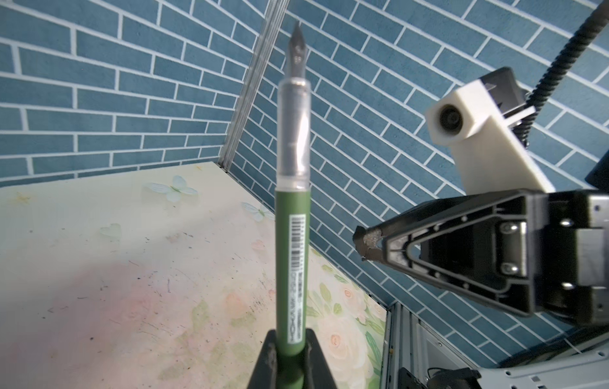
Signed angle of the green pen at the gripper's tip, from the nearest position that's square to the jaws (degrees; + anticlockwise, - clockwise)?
-1

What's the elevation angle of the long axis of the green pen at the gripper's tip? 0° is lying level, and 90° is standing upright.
56 deg.

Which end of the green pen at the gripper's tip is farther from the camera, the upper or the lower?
Lower.

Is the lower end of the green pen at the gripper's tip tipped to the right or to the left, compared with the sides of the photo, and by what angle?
1 deg left.

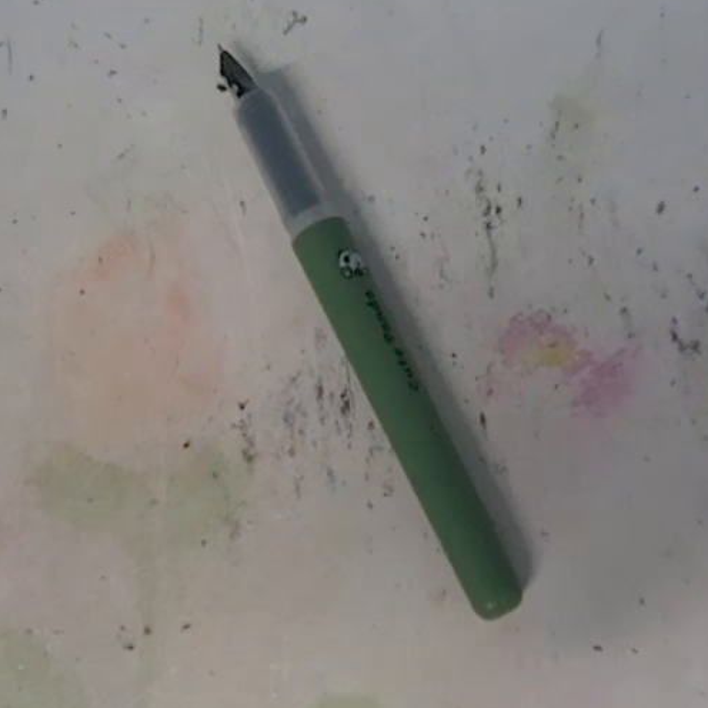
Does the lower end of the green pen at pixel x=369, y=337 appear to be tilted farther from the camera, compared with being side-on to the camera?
No.

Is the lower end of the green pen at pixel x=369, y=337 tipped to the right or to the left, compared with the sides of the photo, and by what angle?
26 deg right.

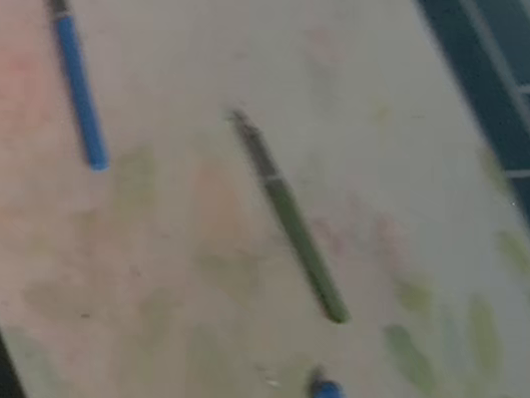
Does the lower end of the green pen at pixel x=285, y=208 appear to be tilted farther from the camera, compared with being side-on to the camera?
Yes.

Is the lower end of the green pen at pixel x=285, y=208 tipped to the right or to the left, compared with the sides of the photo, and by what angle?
26 deg right.

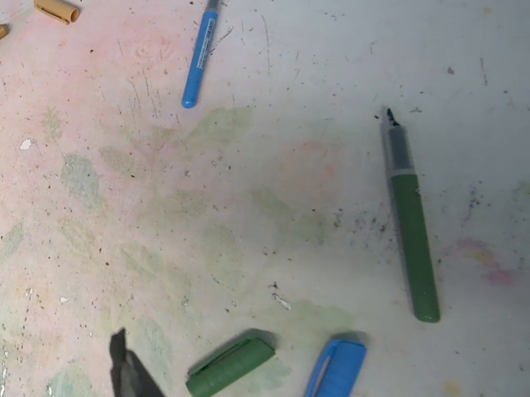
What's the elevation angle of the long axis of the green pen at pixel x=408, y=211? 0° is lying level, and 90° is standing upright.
1 deg.

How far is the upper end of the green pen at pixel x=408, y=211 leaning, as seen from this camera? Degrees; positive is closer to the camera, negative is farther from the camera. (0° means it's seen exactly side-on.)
-12

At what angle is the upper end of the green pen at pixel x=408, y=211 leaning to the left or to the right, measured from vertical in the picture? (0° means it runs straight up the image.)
10 deg left.

